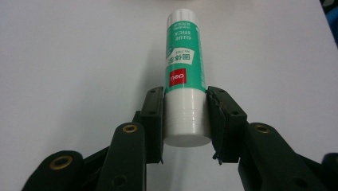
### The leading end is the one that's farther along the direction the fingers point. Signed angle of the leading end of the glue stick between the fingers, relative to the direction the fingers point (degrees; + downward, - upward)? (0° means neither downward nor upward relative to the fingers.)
-44

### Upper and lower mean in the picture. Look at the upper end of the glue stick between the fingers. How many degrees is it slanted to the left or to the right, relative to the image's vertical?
to the left by 1°

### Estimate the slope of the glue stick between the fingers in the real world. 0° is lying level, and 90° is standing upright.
0°

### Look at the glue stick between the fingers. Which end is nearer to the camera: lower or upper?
the lower end

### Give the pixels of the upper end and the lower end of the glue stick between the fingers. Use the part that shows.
(182, 9) and (185, 146)

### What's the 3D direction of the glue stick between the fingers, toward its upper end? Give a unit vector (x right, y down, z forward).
x=0.02, y=-0.88, z=0.48

